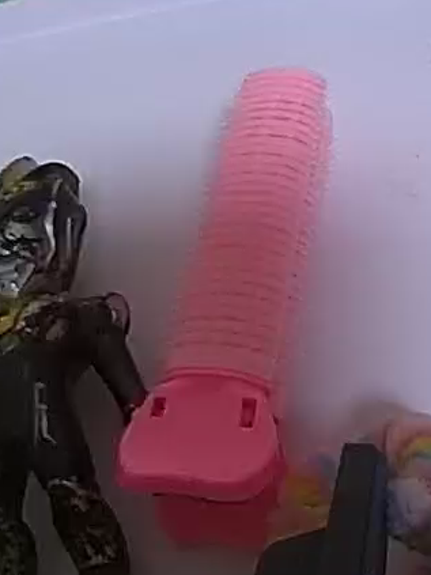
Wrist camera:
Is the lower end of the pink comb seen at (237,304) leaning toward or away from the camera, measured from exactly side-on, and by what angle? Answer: Toward by 37°.
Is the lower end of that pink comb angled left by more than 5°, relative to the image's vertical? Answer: Yes.
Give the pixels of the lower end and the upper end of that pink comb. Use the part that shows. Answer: (183,541) and (300,69)
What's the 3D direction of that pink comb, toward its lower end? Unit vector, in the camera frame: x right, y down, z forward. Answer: x=-0.22, y=0.80, z=-0.56
